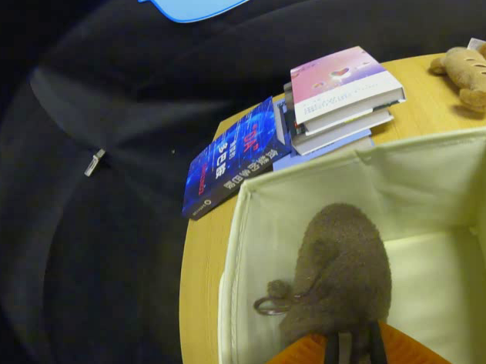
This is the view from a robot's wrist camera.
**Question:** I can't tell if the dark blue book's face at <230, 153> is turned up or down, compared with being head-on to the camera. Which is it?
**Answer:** up

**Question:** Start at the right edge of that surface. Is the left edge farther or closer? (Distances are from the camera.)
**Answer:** farther

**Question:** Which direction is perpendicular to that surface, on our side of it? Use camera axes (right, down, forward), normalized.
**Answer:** [-0.73, -0.43, -0.53]

